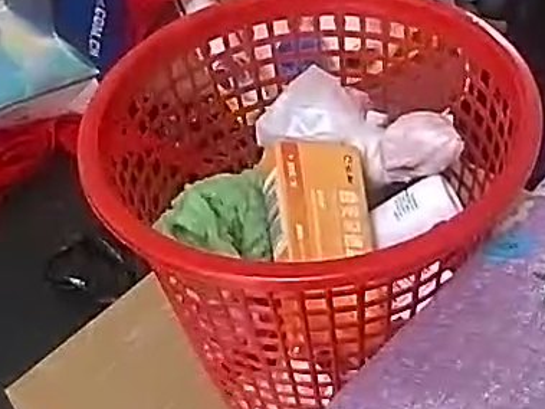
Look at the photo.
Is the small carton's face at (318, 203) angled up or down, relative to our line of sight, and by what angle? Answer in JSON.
{"direction": "up", "degrees": 30}

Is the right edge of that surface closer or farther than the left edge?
farther

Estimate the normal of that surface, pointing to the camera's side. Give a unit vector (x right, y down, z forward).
x=0.34, y=-0.46, z=-0.82

